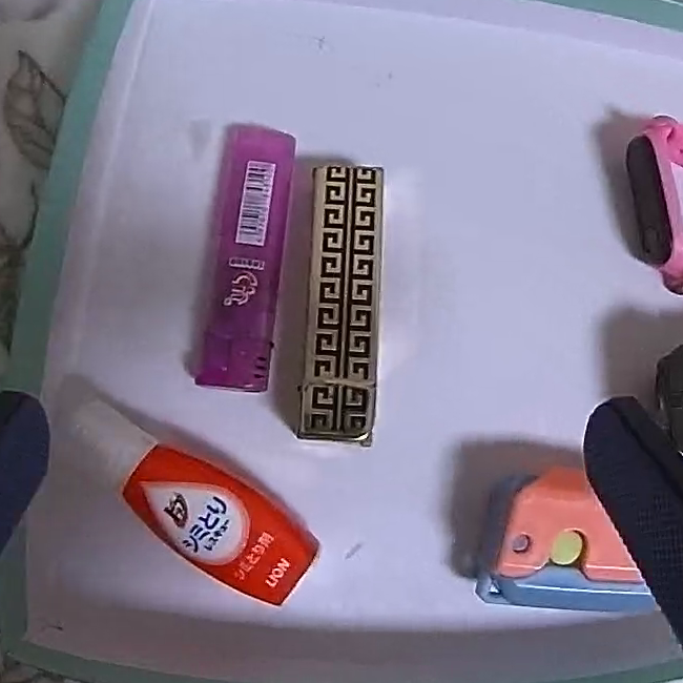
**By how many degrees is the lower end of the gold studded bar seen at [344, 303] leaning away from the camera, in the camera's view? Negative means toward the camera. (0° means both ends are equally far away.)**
-14

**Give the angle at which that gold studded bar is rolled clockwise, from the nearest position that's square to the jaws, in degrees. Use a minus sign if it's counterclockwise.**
4

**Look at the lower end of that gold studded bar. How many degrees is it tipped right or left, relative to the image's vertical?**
3 degrees left.

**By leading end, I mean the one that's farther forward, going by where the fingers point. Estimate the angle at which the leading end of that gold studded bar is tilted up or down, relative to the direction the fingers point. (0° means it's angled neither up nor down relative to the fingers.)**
53 degrees up.

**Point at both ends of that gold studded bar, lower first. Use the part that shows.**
[337, 442] and [350, 164]

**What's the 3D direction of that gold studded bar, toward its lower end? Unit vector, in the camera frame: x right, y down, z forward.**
x=-0.05, y=0.98, z=-0.18

